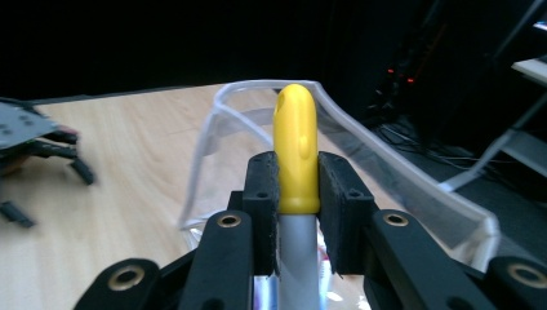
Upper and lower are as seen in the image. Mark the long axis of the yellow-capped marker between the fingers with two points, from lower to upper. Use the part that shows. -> <302, 214> and <292, 84>
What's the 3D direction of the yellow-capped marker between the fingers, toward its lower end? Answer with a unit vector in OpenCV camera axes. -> [0.04, 0.95, -0.30]
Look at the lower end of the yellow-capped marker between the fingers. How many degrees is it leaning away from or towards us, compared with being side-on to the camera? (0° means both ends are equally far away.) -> Towards by 19°.
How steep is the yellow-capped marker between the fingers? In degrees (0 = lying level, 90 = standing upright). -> 31°.
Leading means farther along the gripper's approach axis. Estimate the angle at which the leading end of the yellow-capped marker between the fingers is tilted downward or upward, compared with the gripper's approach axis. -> Up by 56°.
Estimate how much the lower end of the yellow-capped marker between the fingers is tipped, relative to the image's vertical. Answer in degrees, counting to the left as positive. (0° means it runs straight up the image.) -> -4
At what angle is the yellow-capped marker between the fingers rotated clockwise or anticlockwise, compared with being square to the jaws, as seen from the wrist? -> Anticlockwise by 3°.
